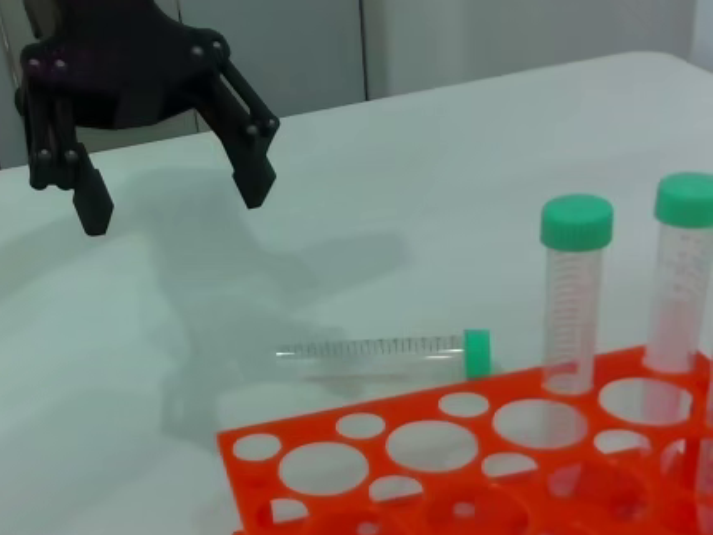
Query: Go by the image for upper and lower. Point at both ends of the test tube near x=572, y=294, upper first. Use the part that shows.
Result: x=576, y=194 and x=569, y=394
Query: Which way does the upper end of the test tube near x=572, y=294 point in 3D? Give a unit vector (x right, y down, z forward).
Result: [-0.10, -0.83, -0.55]
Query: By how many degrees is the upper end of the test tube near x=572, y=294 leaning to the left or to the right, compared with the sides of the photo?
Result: Right by 2°
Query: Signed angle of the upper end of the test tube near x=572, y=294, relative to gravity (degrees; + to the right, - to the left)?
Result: -2
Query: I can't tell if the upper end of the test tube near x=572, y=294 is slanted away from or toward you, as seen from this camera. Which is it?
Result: Toward
